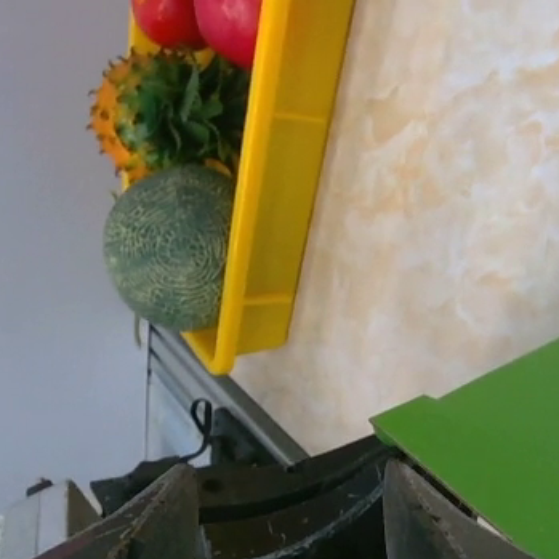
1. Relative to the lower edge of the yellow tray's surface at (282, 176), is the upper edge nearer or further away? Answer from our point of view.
Nearer.
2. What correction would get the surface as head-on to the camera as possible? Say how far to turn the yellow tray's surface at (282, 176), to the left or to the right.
Turn it to the left by 41 degrees.
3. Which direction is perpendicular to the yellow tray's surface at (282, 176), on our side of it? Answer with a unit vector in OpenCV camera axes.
x=0.63, y=0.40, z=-0.67
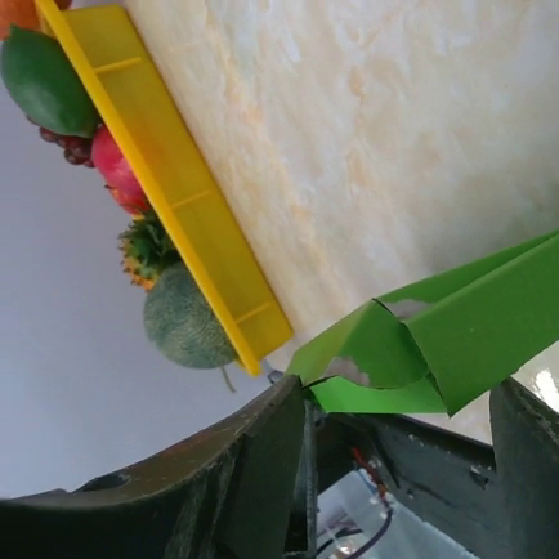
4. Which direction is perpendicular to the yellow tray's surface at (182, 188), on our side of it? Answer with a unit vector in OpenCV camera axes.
x=0.45, y=-0.05, z=-0.89
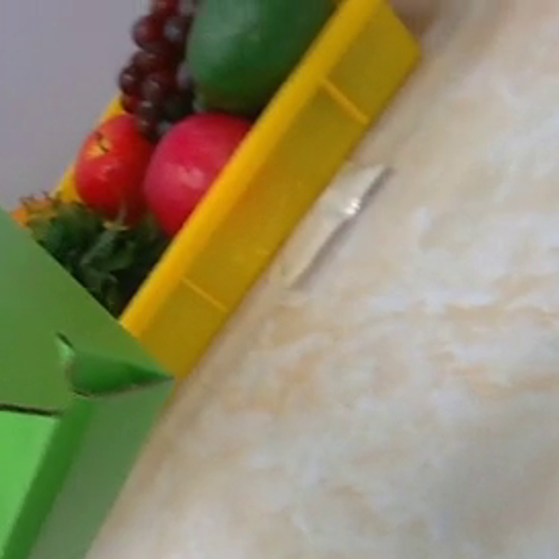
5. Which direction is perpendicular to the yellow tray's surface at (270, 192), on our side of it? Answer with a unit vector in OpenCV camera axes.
x=0.60, y=0.36, z=-0.72
